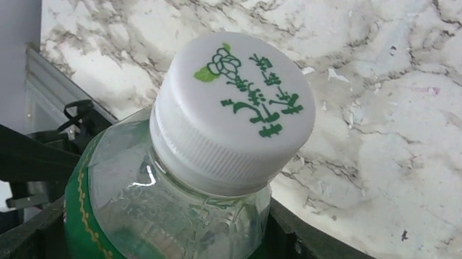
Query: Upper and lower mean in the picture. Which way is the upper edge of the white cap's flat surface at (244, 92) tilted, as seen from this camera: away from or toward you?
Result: away from me
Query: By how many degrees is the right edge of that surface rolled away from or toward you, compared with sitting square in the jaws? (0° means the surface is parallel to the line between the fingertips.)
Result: 10 deg away from me
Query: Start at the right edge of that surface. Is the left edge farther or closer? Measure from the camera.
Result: closer
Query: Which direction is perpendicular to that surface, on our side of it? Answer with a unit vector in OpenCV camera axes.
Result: x=0.28, y=-0.51, z=-0.81
